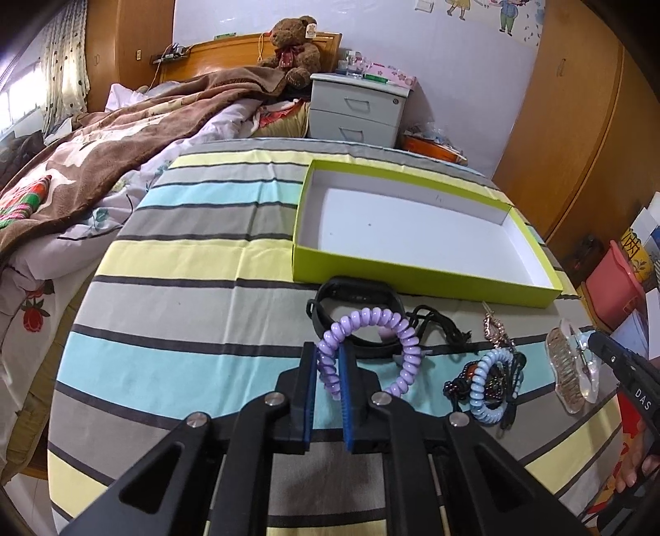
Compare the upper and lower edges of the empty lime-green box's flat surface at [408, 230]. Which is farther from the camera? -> The upper edge.
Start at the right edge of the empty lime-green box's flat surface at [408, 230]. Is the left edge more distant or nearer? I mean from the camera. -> Nearer.
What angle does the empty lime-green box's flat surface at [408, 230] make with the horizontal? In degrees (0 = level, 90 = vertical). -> 0°.
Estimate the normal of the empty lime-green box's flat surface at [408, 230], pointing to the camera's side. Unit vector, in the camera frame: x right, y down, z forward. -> x=0.14, y=-0.66, z=-0.73
